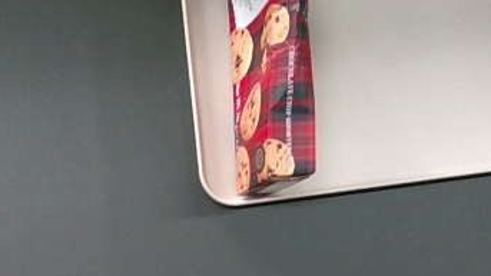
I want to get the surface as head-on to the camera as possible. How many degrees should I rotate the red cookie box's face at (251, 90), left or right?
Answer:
turn it 65 degrees right
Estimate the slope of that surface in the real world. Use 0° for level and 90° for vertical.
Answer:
80 degrees
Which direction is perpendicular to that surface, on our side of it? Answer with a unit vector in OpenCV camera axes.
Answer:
[-0.91, -0.05, -0.42]
